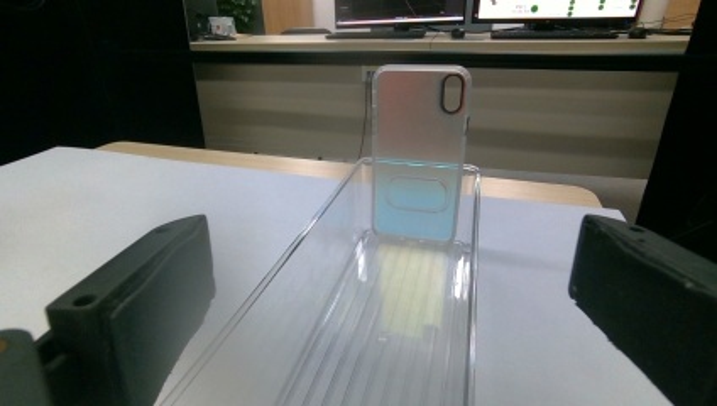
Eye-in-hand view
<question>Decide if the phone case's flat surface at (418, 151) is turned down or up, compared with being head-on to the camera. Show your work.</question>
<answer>Normal (right, down, forward): (-0.25, 0.42, -0.87)
Result: down</answer>
